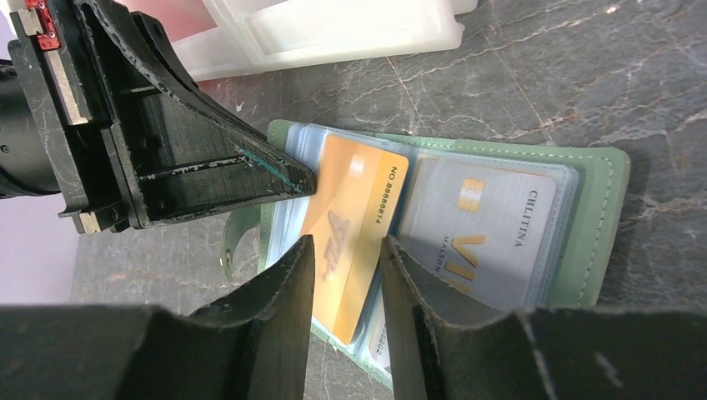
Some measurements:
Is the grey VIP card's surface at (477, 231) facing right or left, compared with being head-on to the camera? left
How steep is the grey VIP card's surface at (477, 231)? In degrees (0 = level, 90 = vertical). 3 degrees
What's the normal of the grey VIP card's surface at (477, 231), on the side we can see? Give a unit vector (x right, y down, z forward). [-0.65, -0.10, -0.75]
